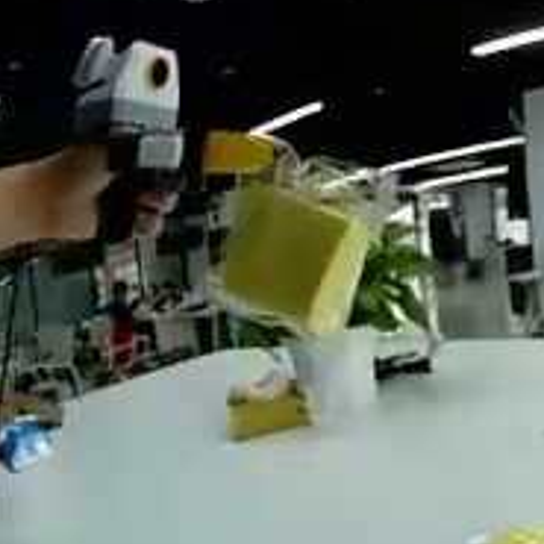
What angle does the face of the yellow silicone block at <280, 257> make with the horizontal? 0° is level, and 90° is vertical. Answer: 74 degrees
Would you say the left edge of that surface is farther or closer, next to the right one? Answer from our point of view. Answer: farther
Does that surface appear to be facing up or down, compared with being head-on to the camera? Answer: up
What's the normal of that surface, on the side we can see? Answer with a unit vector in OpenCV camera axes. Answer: [-0.58, -0.20, -0.79]
